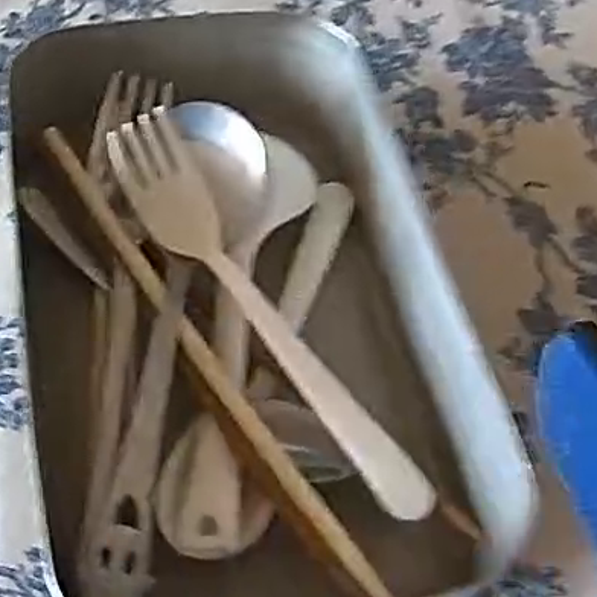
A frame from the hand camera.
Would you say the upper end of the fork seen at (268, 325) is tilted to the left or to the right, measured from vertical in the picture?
Left.
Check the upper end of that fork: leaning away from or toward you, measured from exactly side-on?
Away.
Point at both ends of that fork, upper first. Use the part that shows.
(116, 128) and (424, 517)
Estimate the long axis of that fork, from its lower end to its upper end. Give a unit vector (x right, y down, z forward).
[-0.61, -0.75, 0.28]
